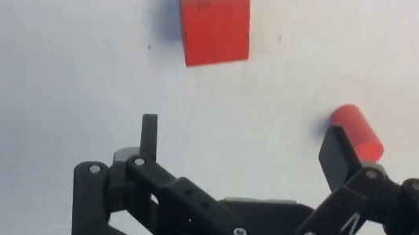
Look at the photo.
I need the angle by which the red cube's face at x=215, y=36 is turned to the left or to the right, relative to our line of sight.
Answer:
right by 2°
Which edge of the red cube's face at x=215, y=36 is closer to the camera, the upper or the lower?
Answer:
upper
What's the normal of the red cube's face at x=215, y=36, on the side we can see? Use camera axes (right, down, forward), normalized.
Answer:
x=0.02, y=0.58, z=-0.81
